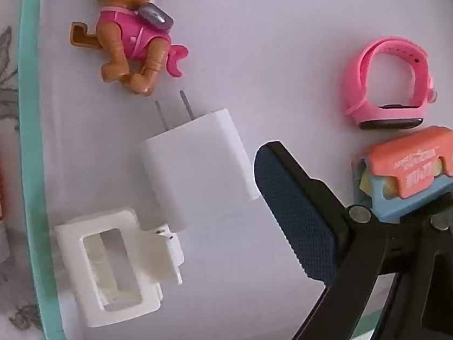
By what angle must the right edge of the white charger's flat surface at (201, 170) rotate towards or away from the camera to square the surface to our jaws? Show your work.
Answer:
Normal (right, down, forward): [0.18, 0.03, -0.98]
Line between the fingertips: [0.94, -0.06, 0.33]
Result: turn it 9° away from the camera
